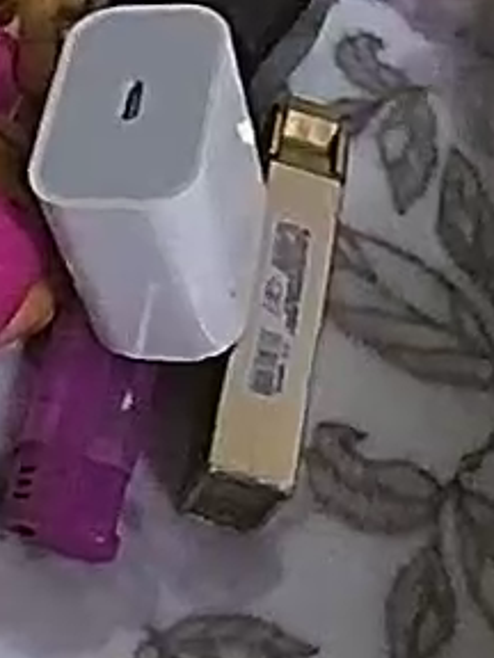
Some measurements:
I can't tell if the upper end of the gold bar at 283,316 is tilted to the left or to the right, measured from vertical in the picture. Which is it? Right
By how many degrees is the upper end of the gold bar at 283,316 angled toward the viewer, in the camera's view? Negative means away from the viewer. -34
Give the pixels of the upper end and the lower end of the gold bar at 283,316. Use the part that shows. 321,105 and 238,526
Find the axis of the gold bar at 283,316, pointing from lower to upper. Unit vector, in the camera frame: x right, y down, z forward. (0.18, -0.83, 0.53)
